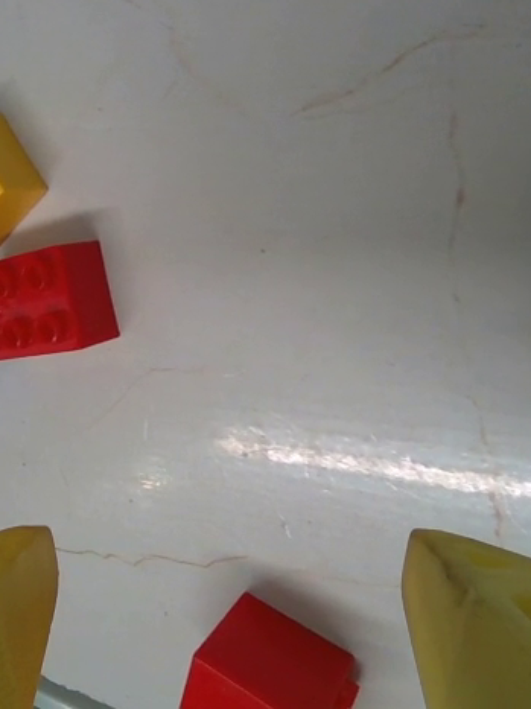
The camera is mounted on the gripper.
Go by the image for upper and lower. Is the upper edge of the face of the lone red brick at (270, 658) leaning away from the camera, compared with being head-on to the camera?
yes

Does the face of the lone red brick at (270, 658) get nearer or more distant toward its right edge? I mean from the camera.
more distant

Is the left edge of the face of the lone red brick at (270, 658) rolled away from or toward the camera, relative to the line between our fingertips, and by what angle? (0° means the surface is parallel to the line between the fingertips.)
11° toward

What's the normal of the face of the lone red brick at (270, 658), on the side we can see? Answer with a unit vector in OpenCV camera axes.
x=0.21, y=-0.89, z=-0.40

